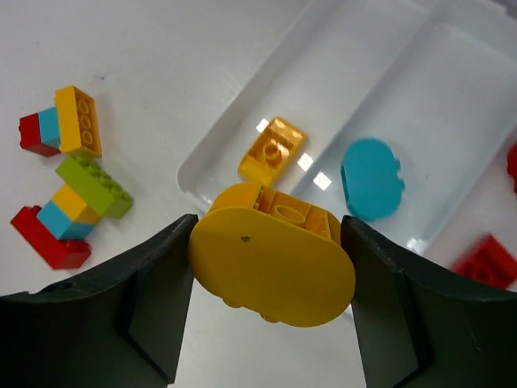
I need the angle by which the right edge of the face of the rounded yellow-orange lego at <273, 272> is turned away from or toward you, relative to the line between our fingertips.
Toward by 6°.
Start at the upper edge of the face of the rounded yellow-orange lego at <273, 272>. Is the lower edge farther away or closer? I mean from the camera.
Farther away.
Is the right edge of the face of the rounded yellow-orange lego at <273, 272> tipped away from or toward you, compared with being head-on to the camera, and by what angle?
Toward by 7°.
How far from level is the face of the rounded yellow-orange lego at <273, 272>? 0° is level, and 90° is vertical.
29°.
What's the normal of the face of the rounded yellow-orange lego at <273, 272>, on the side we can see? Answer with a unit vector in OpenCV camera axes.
(-0.14, 0.35, -0.92)
